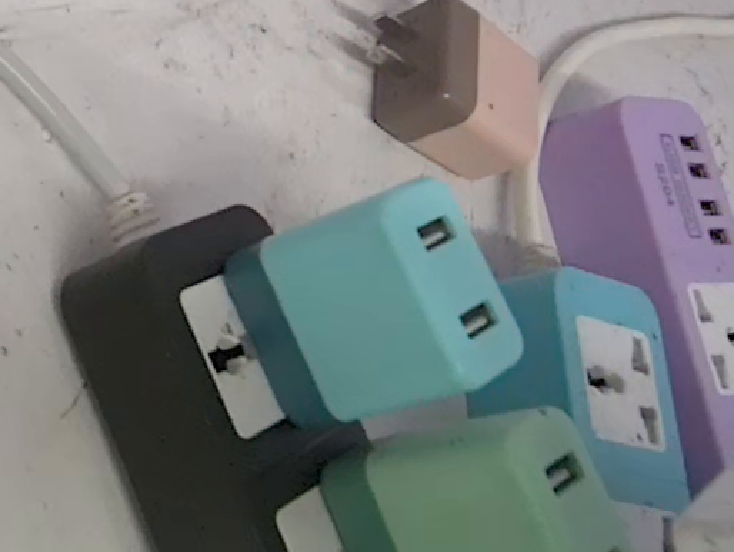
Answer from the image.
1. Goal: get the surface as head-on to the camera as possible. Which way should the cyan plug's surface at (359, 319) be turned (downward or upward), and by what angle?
Turn it up by 22 degrees.
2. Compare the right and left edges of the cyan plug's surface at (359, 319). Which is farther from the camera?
Left.
